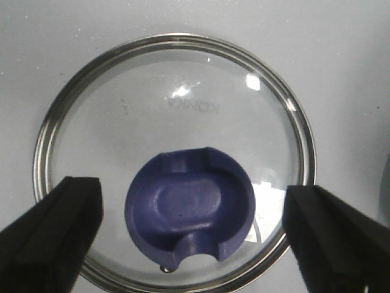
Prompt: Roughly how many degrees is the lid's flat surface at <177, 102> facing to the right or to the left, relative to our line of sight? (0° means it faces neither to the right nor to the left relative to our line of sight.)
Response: Right by 3 degrees

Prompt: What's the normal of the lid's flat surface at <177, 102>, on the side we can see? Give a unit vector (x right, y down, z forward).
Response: [0.12, 0.18, -0.98]

